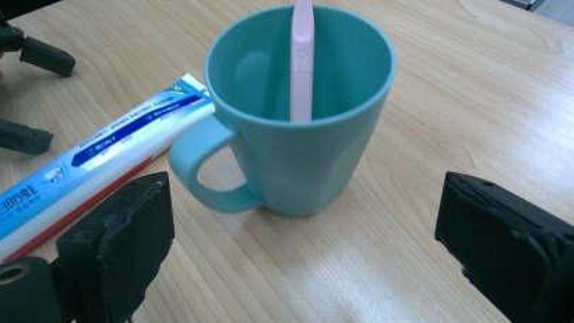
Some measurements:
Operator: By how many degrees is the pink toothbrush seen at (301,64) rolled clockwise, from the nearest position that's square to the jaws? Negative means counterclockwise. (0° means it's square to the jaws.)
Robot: 0
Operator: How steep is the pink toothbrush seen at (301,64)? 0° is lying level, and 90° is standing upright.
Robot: 46°
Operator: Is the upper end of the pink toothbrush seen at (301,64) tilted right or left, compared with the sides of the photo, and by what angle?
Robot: 1° right
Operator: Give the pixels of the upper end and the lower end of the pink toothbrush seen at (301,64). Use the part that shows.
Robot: (303,0) and (300,121)
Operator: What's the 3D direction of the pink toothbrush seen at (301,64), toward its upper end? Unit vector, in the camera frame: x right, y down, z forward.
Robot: x=0.02, y=-0.98, z=-0.19
